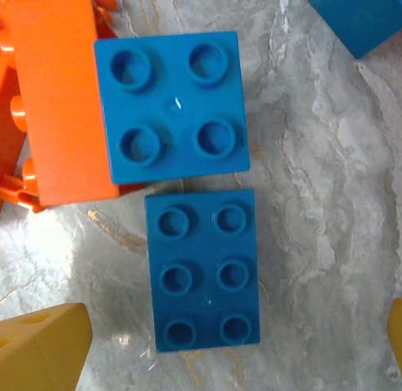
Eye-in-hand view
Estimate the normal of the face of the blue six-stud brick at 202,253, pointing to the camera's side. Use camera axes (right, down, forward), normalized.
[-0.02, 0.08, -1.00]

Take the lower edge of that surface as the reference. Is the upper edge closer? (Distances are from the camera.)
Yes.

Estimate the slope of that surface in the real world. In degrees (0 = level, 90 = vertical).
0°.

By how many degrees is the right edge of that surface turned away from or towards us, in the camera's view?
1° towards.

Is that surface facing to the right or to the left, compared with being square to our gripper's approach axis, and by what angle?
6° right.

